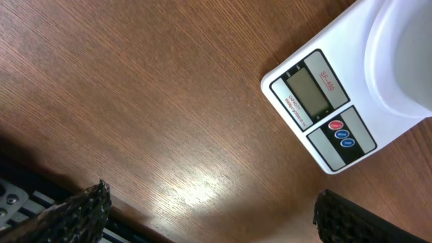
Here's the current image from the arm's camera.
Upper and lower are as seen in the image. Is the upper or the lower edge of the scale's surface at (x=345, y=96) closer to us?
the upper edge
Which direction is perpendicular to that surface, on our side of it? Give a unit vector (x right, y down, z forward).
(0.04, 0.43, -0.90)
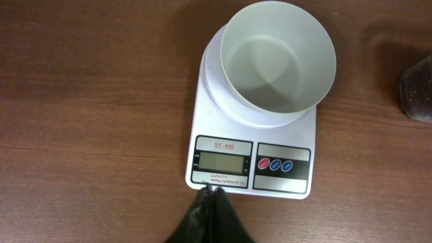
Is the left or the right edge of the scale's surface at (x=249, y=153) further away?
the right edge
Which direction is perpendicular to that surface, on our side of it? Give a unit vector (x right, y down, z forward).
(0.11, -0.07, -0.99)
